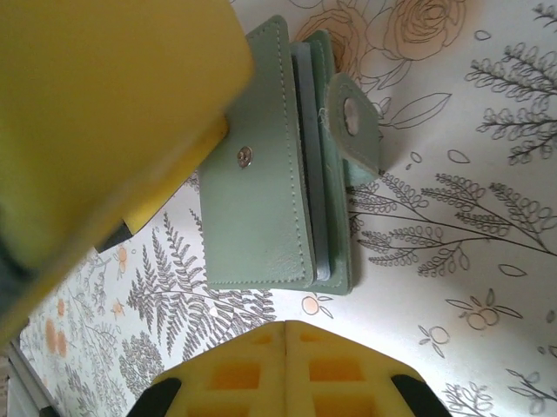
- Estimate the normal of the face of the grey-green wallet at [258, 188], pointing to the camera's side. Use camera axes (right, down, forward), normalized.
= x=-0.69, y=0.02, z=-0.73
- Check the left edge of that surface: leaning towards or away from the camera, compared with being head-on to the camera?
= away
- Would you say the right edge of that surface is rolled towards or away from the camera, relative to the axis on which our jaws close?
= towards
